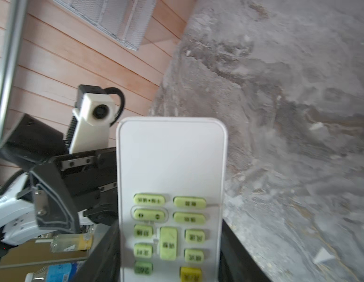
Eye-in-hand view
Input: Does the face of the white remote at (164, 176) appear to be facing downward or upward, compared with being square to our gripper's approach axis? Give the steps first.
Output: Normal (right, down, forward): (-0.05, 0.15, -0.99)
Fingers: (-0.10, -0.46, 0.88)
Result: Upward
